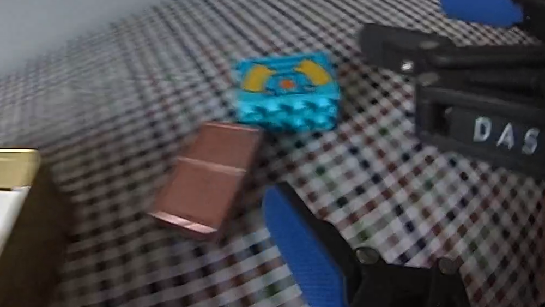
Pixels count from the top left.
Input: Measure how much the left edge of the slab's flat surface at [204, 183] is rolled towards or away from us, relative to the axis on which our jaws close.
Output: away from us by 21°
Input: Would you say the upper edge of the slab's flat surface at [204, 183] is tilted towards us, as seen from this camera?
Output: no
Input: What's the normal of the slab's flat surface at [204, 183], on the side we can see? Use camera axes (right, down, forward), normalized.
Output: [-0.03, -0.61, -0.79]
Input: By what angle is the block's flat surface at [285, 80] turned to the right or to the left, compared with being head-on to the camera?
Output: to the left by 4°
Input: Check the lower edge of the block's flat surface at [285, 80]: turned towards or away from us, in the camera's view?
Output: towards us
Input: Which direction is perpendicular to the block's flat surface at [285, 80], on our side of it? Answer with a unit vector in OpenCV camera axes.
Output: [-0.04, -0.60, -0.80]
